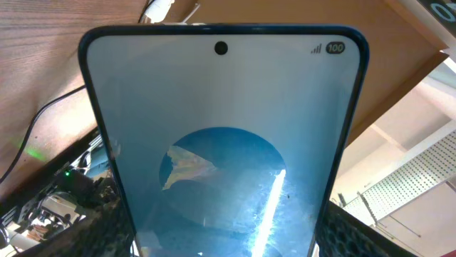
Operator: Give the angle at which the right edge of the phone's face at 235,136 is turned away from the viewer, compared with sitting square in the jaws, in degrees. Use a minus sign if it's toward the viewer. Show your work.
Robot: Normal (right, down, forward): [-0.02, 0.44, -0.90]
Line between the fingertips: [1.00, 0.01, 0.00]
Result: -1
